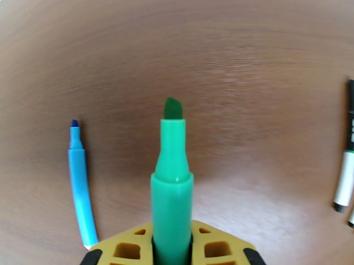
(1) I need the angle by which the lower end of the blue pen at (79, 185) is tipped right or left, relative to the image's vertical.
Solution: 8° right
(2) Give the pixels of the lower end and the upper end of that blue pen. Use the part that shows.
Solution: (92, 248) and (74, 120)
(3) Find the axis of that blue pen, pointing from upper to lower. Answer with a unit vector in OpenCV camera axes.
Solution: x=0.07, y=1.00, z=-0.05
